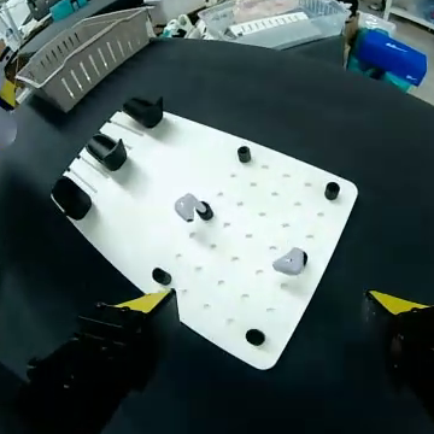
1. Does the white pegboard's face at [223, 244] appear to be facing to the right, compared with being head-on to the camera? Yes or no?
No
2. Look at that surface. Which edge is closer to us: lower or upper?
Lower
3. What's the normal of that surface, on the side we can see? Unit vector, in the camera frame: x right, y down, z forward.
x=-0.24, y=-0.41, z=-0.88
